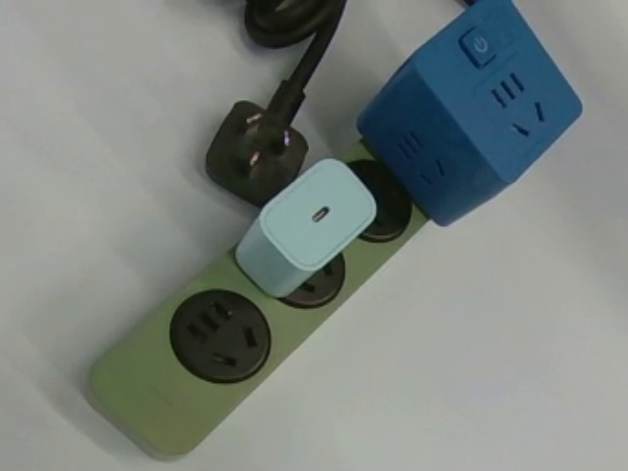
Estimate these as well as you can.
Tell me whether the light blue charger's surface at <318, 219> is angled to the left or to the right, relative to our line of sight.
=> Right.
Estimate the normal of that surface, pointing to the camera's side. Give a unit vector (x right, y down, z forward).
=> (0.27, -0.28, -0.92)
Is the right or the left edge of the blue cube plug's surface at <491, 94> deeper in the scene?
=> Right.
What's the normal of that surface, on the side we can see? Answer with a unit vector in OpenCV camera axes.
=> (0.27, -0.28, -0.92)
